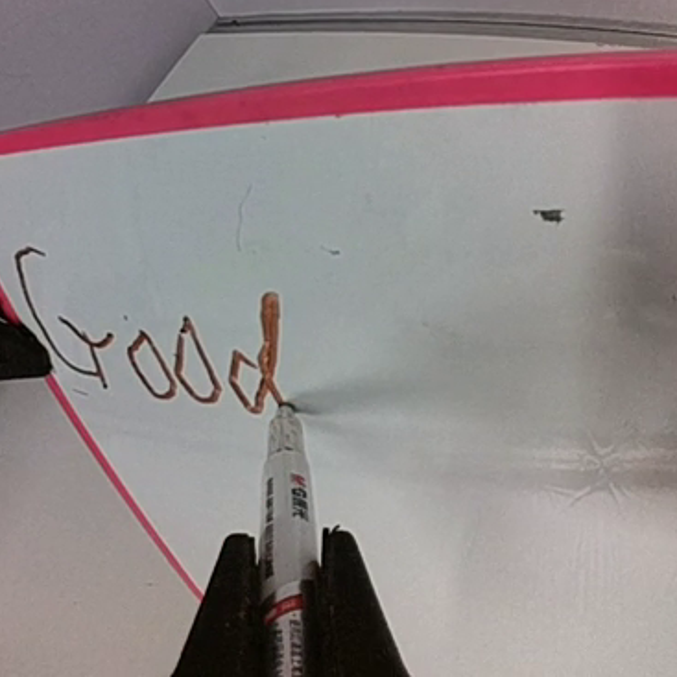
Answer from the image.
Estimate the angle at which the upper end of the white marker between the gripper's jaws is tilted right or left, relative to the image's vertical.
0°.
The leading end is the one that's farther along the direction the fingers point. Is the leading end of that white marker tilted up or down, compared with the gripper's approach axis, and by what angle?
Down by 21°.
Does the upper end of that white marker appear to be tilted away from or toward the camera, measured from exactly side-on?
Away.
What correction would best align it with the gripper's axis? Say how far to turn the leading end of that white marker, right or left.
0°.
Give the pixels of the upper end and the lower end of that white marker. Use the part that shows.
(287, 406) and (288, 676)
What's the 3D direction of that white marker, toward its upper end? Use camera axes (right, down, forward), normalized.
(-0.08, -0.25, 0.96)
